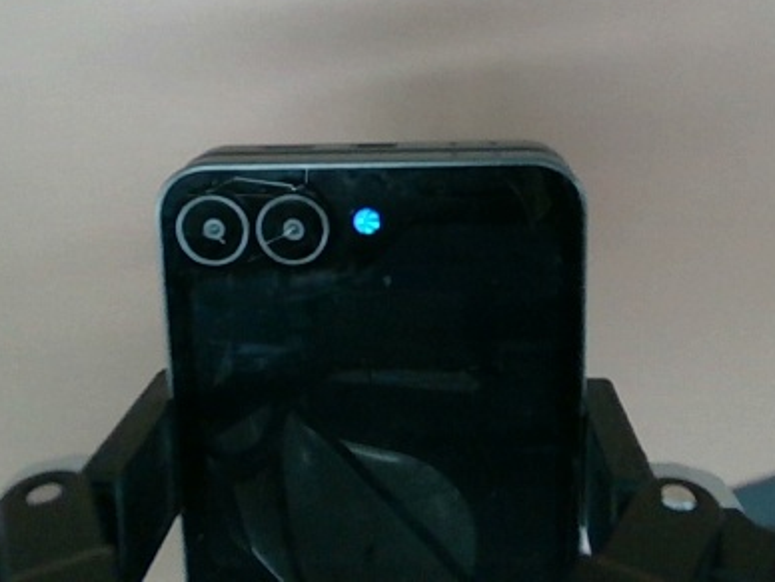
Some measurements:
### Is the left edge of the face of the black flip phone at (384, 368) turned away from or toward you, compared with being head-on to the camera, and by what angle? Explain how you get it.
Normal (right, down, forward): [-0.08, 0.31, -0.95]
Result: 5° away from me.

